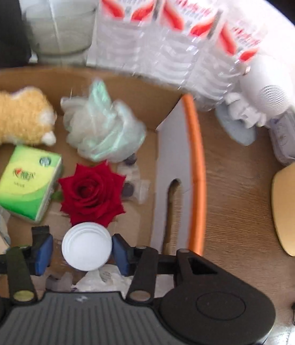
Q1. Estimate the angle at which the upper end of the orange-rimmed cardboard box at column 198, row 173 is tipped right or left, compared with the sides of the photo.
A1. Left by 3 degrees.

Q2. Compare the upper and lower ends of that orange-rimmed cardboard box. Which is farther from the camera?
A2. The upper end.

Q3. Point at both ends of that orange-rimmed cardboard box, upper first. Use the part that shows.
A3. column 188, row 93 and column 196, row 255

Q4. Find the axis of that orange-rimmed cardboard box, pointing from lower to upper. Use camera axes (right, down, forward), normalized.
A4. x=0.06, y=-0.90, z=0.44

